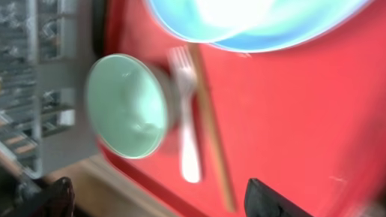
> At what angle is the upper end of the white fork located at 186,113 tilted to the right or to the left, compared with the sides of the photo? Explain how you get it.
Ends: upper 182,46; lower 191,183
Result: 4 degrees to the left
